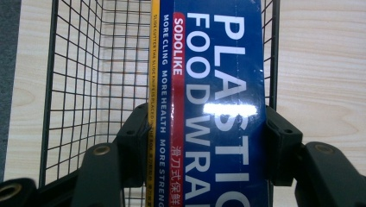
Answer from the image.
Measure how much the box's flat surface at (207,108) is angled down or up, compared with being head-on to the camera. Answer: up by 5°
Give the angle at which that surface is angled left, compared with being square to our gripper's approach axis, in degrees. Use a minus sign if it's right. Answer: -4
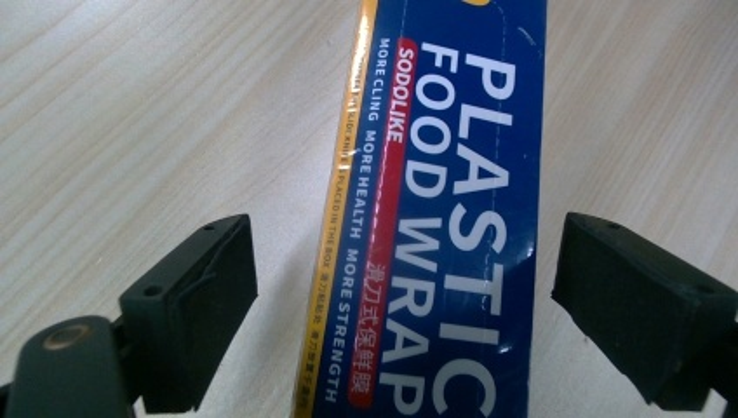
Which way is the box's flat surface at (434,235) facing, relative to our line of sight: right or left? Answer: right
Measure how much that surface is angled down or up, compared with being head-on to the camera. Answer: up by 7°
